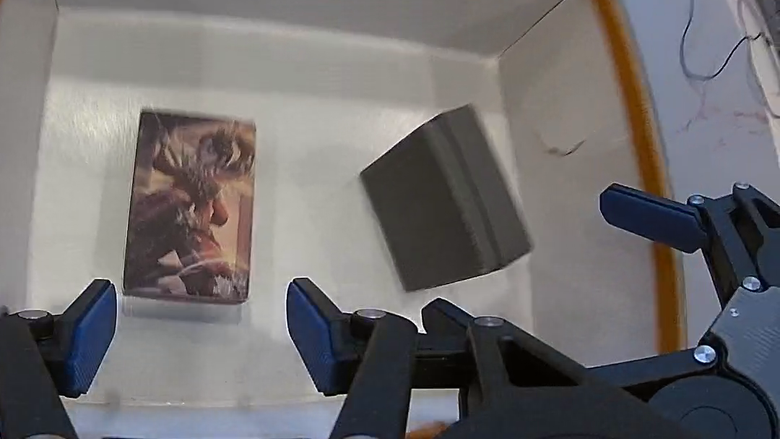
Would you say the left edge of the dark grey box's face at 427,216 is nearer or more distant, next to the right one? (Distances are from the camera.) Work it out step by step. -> Normal (right, down, forward): (-0.76, 0.37, -0.53)
Result: More distant.
